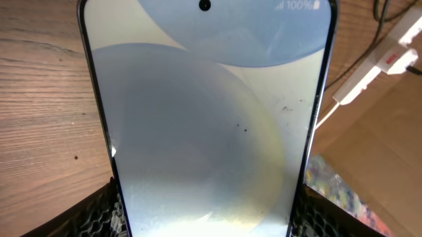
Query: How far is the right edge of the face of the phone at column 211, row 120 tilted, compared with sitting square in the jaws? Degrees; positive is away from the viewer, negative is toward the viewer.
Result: 1
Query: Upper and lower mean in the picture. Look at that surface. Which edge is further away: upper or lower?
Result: The lower edge
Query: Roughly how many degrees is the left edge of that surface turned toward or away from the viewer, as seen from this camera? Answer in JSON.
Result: {"direction": "toward", "degrees": 1}
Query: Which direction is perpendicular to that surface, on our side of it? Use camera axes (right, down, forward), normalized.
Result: (0.02, 0.38, -0.93)
